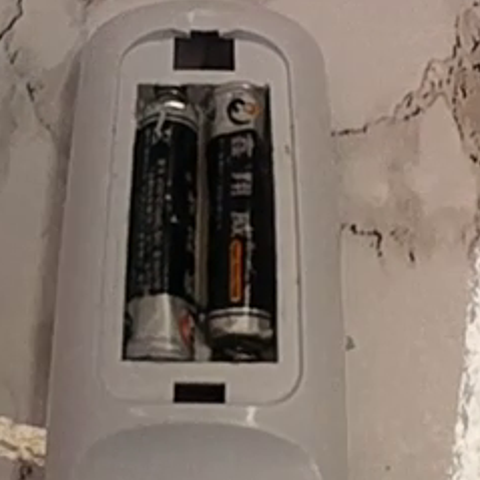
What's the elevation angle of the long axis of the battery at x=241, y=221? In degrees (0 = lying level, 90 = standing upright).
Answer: 0°.
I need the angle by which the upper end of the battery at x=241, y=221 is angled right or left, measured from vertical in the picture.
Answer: Left by 2°.
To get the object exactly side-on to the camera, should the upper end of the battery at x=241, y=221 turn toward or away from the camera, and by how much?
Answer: Turn it toward the camera by 26°.
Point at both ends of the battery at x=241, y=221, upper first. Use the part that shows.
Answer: x=236, y=83 and x=244, y=360
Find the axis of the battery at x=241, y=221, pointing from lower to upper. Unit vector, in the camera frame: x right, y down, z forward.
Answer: (-0.03, -0.92, 0.39)
